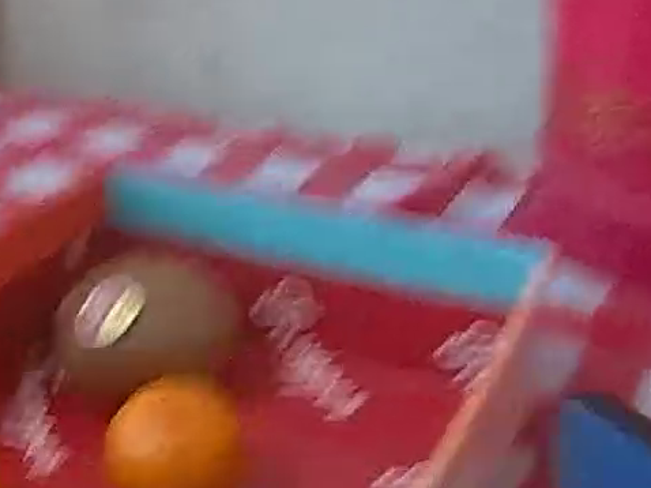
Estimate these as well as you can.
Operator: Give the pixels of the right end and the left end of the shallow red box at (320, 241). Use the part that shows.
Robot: (534, 285) and (105, 196)
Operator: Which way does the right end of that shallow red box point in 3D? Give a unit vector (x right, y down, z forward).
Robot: x=0.90, y=0.19, z=-0.39
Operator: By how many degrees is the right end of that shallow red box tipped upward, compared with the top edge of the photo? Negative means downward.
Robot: -12
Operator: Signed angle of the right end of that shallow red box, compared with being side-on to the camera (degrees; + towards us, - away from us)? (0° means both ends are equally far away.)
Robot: 24
